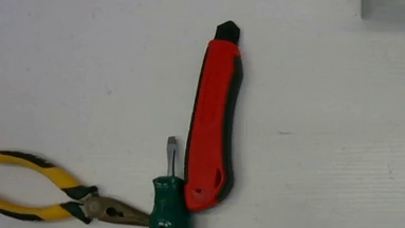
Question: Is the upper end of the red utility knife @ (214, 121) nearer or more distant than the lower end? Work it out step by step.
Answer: Ends: upper (228, 20); lower (202, 212)
Axis, lower to upper (right, down, forward): [0.17, -0.95, 0.24]
Result: more distant

